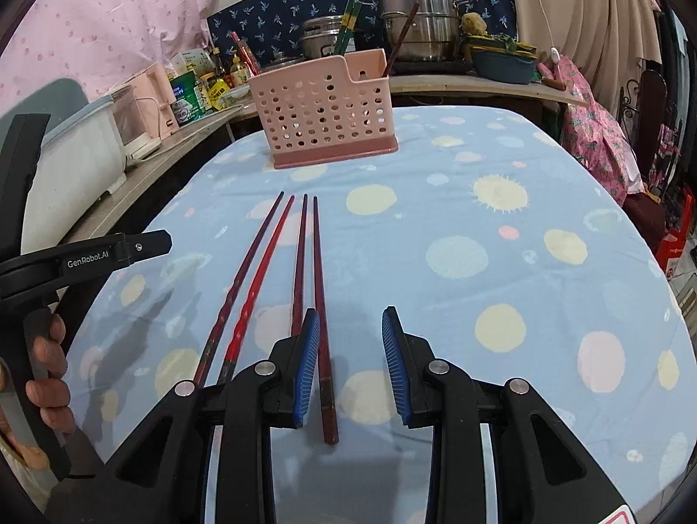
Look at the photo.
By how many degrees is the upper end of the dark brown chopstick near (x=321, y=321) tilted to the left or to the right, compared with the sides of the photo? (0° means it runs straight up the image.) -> Left by 4°
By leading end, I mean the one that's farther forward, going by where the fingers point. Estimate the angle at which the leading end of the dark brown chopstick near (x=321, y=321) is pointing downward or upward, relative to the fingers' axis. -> Up by 27°
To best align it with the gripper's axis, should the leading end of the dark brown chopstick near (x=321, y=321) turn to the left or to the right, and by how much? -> Turn it right by 8°
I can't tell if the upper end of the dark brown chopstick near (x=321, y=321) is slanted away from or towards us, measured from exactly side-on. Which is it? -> Away
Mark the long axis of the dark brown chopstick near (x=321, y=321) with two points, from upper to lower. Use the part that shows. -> (x=315, y=196) and (x=332, y=444)
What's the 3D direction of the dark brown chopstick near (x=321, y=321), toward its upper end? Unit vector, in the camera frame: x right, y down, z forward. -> x=-0.12, y=-0.70, z=0.71
